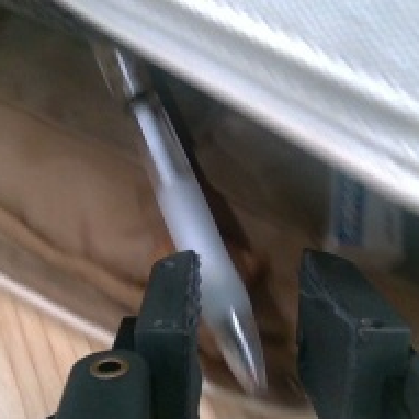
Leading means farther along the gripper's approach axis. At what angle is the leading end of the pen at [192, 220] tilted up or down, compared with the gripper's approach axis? Up by 43 deg
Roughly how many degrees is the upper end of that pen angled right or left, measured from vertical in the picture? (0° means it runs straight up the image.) Left by 22 deg
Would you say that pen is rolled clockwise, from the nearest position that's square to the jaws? No
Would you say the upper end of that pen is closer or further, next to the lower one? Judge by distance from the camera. Further
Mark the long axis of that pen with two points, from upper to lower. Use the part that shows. [118, 37] and [261, 391]
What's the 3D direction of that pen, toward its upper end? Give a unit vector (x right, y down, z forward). [-0.33, -0.77, 0.55]
